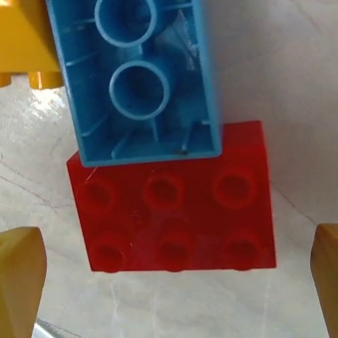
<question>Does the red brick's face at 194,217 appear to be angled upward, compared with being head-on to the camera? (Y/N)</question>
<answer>N</answer>
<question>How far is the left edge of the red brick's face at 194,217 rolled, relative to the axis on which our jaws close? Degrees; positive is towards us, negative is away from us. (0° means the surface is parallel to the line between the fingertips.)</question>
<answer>-6</answer>
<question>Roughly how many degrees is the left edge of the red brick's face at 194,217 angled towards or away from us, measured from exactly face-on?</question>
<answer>away from us by 4 degrees</answer>
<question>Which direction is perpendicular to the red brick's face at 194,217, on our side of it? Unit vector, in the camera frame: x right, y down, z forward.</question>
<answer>x=-0.12, y=0.42, z=-0.90</answer>
